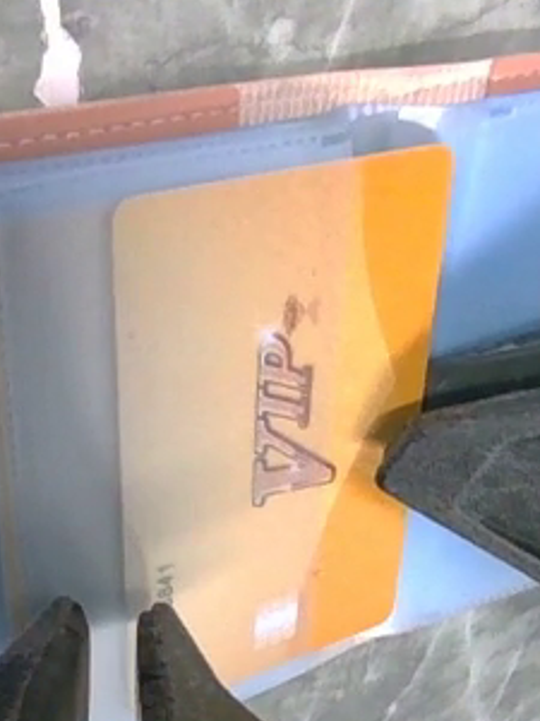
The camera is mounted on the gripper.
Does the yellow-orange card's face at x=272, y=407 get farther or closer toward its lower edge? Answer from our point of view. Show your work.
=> Normal (right, down, forward): [0.53, 0.35, -0.77]
Result: Farther
